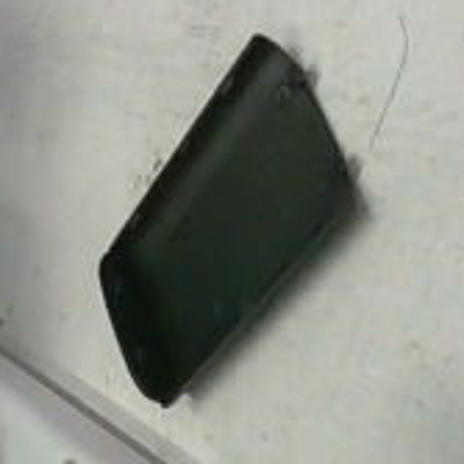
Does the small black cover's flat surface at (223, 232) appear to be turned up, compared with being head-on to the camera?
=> Yes
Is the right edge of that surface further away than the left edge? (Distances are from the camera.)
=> No
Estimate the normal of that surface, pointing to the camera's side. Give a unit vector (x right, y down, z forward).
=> x=-0.81, y=-0.13, z=-0.57
